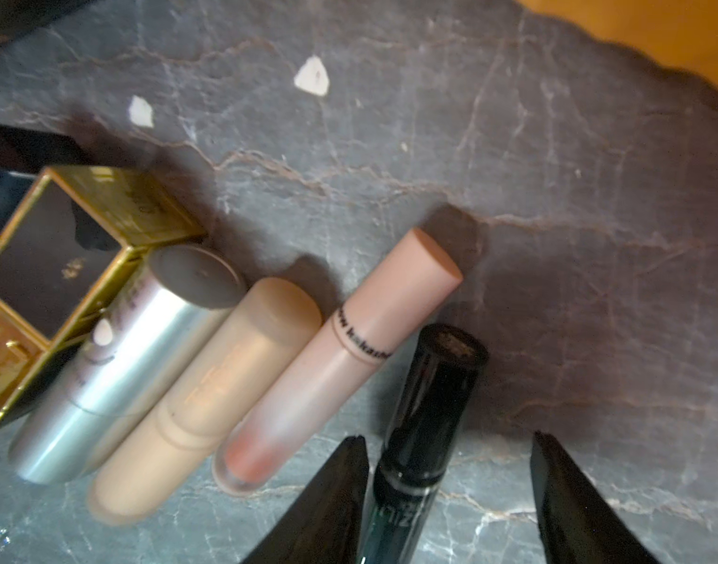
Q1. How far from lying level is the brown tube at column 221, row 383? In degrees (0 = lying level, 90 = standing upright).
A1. 4°

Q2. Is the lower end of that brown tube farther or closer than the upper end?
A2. Farther

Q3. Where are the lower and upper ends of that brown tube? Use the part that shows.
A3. column 104, row 522 and column 300, row 289

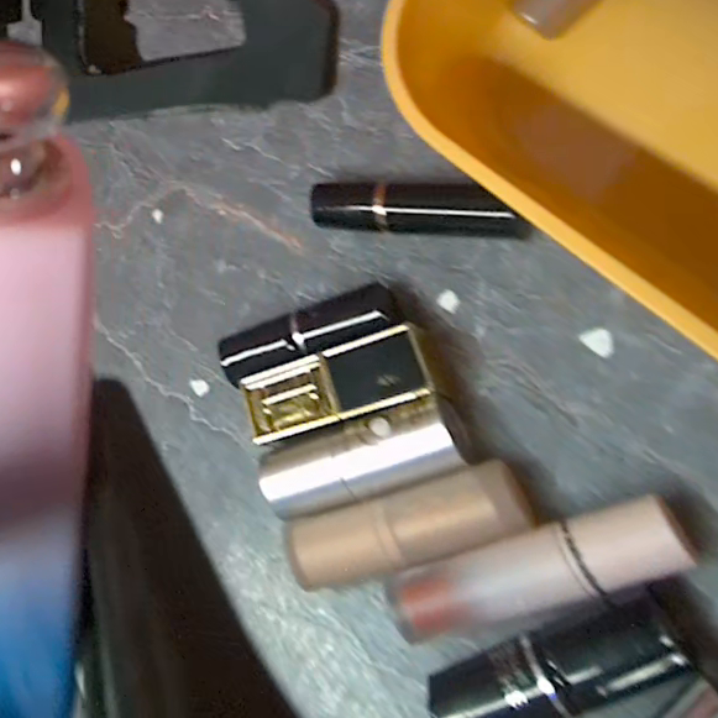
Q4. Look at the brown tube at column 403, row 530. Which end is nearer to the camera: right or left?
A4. The right end

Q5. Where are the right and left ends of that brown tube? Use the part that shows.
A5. column 521, row 491 and column 291, row 568

